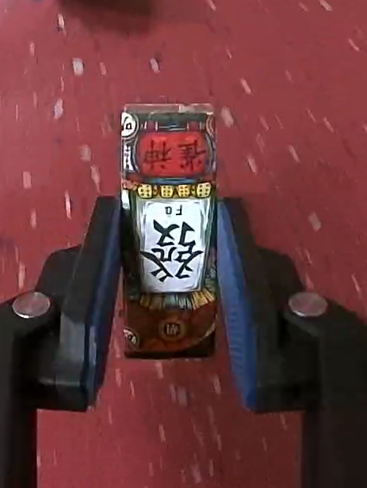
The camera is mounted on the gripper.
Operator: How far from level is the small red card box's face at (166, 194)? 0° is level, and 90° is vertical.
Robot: 11 degrees
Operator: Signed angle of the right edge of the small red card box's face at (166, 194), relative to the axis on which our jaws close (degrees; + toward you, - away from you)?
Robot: -1
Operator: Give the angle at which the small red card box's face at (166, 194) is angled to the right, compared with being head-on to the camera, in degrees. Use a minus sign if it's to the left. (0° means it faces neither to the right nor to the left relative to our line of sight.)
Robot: 1
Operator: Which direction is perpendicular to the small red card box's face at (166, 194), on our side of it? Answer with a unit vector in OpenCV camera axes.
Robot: [0.06, 0.15, -0.99]
